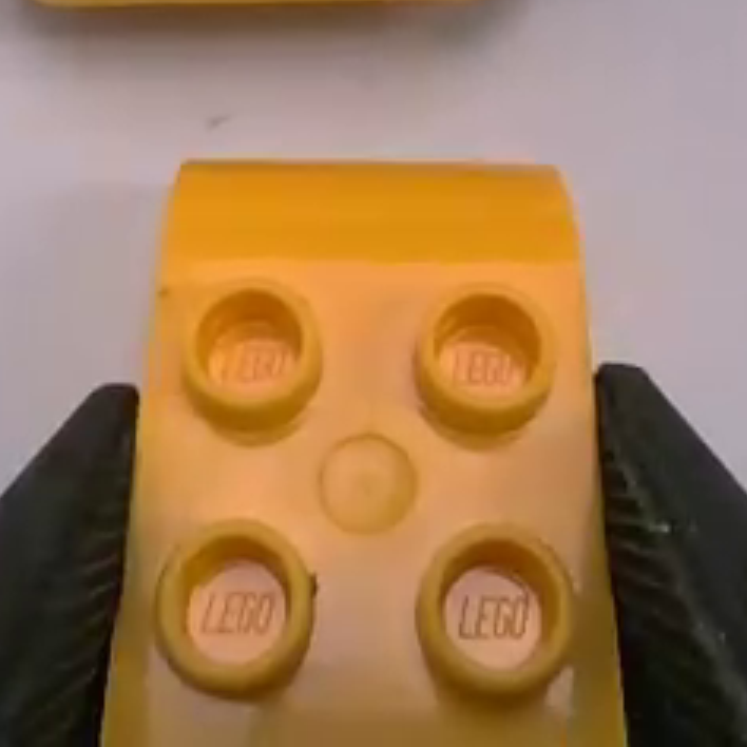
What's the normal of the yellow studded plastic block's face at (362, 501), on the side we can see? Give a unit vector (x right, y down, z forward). [0.00, -0.23, -0.97]
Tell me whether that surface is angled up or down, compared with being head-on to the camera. up
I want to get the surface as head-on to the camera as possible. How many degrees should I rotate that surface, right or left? turn it 1 deg right
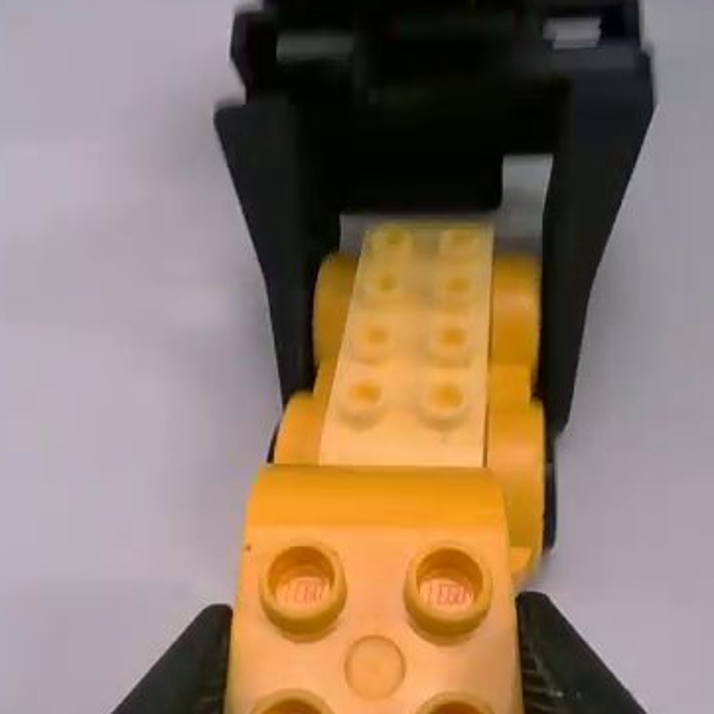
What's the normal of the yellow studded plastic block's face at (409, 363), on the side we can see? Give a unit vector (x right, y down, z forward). [-0.09, -0.66, -0.75]
